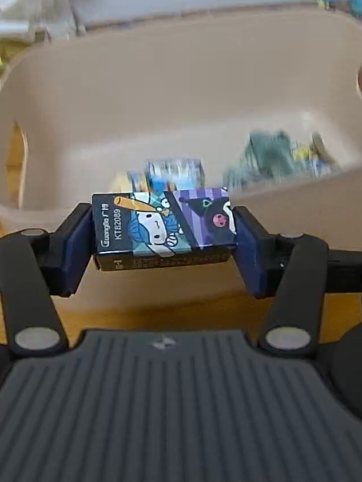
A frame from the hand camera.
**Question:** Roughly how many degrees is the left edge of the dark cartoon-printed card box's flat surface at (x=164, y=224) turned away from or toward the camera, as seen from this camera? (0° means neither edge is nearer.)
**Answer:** 1 deg toward

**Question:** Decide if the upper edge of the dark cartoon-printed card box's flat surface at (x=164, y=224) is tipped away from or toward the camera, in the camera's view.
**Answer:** away

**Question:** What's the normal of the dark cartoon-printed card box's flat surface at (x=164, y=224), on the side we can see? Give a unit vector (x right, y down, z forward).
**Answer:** (0.05, -0.44, -0.90)

